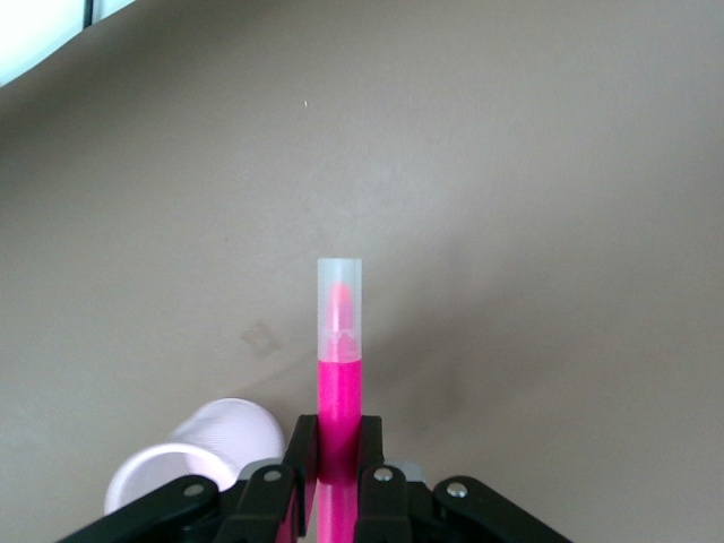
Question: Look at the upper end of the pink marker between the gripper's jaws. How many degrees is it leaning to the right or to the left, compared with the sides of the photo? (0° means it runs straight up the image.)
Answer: 0 degrees

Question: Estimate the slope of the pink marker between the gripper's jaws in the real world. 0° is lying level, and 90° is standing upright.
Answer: 12 degrees

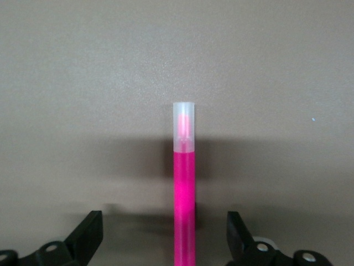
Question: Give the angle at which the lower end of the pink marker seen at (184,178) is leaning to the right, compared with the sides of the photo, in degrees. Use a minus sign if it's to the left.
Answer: 0

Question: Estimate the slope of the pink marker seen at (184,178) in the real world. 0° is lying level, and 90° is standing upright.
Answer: 2 degrees

